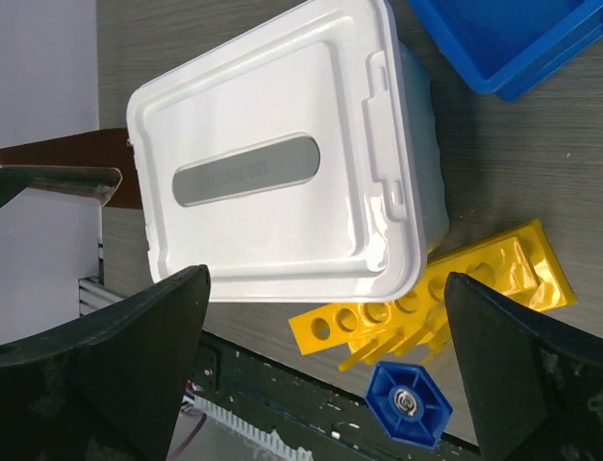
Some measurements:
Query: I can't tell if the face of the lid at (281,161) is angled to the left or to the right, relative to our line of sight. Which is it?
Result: left
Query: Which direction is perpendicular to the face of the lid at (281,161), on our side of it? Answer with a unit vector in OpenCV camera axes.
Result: (-0.61, 0.11, -0.79)
